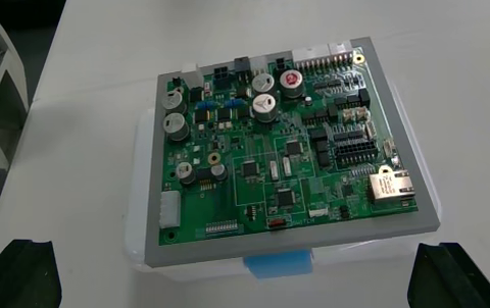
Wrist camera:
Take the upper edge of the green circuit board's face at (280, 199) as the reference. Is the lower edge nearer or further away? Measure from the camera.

Nearer.

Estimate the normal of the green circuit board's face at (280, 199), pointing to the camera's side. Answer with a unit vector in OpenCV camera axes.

(-0.19, -0.42, -0.89)

